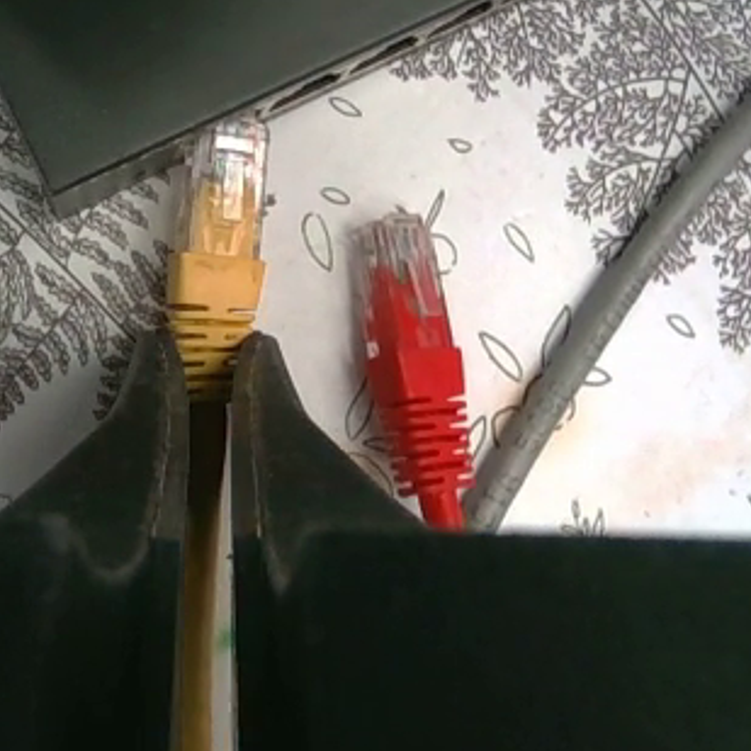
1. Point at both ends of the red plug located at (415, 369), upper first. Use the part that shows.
(390, 214) and (441, 530)
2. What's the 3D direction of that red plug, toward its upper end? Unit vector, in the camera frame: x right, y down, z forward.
x=-0.14, y=-0.98, z=0.12
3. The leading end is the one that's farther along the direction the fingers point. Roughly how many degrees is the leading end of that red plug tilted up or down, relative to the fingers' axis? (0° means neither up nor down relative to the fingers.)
up by 24°
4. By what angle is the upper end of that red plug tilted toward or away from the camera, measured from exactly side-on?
away by 7°
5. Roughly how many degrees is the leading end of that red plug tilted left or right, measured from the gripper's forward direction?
left by 7°
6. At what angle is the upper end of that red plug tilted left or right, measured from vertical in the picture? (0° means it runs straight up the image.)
left by 9°
